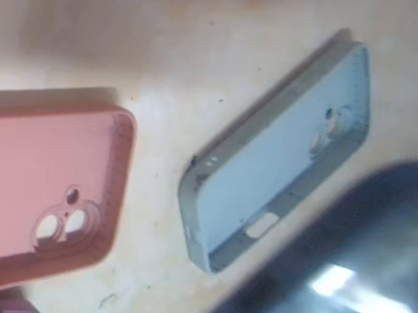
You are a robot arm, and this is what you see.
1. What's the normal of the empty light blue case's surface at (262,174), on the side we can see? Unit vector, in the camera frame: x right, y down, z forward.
x=0.83, y=0.36, z=-0.43
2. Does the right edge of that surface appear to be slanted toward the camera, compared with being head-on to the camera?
No.
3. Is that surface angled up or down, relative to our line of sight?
Down.
